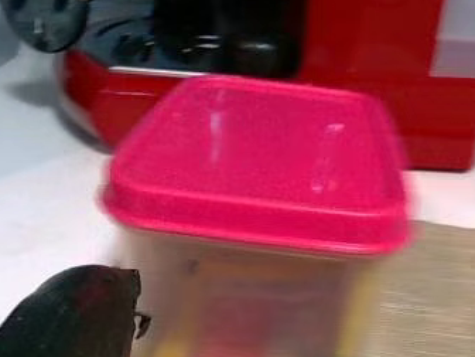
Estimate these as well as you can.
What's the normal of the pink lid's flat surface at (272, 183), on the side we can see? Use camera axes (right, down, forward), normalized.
[0.02, -0.92, -0.40]
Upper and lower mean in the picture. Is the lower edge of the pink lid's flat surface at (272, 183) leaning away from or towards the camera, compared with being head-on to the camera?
Towards the camera.
